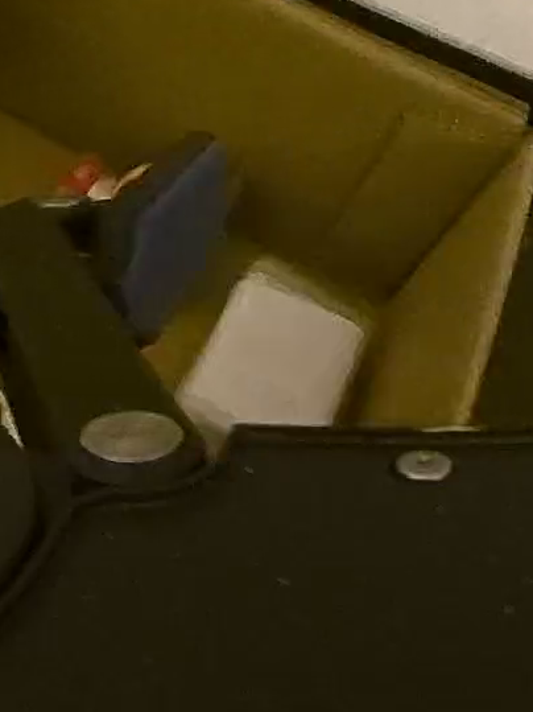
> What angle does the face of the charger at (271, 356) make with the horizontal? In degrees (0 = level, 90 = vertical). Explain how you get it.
Normal (right, down, forward): [0.23, -0.40, -0.89]
Up: [0.20, -0.36, -0.91]
Result: 3°.
